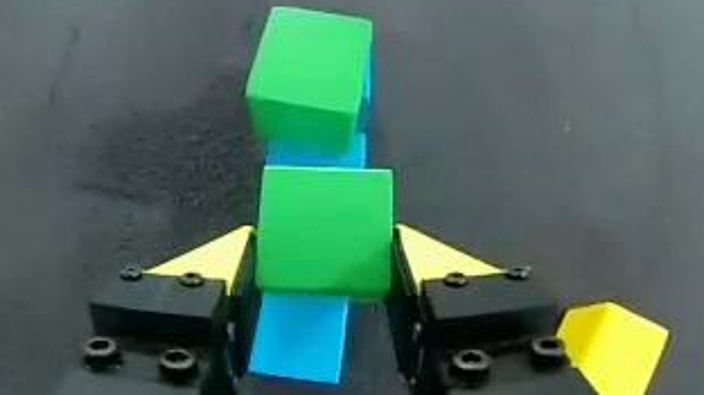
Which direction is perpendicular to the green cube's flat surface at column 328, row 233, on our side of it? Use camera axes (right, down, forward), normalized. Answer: x=0.06, y=-0.26, z=-0.96
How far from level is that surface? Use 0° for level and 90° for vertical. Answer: 1 deg
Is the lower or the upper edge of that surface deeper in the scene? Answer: upper
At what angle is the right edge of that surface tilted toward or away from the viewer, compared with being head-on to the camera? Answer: away by 1 deg
